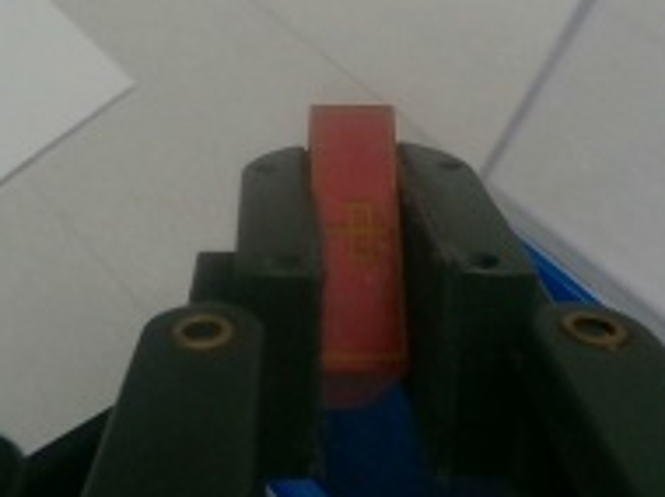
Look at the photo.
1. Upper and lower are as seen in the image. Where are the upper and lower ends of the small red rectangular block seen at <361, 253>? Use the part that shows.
<351, 105> and <371, 407>
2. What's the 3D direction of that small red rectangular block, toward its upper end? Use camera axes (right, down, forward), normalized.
x=-0.04, y=-0.93, z=0.35
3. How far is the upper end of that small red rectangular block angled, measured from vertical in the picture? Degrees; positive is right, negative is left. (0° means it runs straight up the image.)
-4
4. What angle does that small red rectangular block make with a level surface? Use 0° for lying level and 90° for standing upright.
4°
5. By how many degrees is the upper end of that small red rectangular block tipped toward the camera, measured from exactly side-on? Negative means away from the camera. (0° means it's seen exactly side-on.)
-21
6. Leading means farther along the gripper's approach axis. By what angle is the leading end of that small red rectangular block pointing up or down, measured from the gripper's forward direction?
up by 45°
